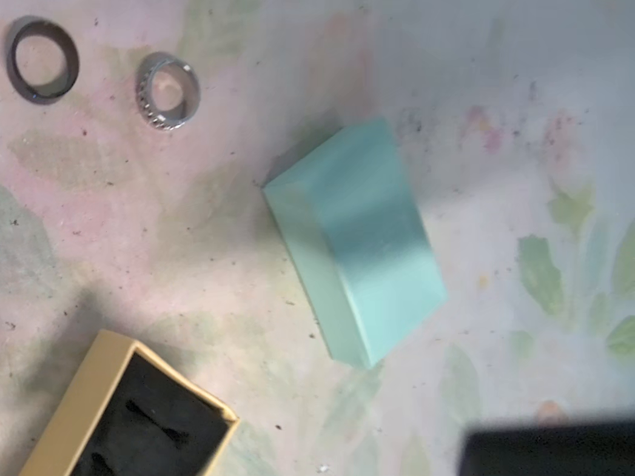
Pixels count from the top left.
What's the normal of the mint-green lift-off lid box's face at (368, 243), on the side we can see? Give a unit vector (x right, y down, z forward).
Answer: (0.76, 0.01, -0.65)
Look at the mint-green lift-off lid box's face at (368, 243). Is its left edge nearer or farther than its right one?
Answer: nearer
